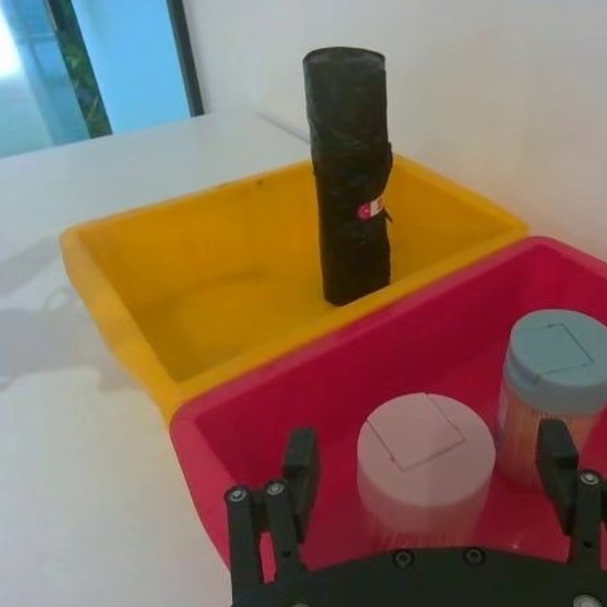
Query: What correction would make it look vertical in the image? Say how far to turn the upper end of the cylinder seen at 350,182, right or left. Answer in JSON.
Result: {"turn": "right", "degrees": 3}
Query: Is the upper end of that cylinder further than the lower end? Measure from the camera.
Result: no
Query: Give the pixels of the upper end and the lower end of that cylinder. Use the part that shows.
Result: 343,47 and 357,304
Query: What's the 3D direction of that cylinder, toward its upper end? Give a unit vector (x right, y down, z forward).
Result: [-0.11, -0.74, -0.66]
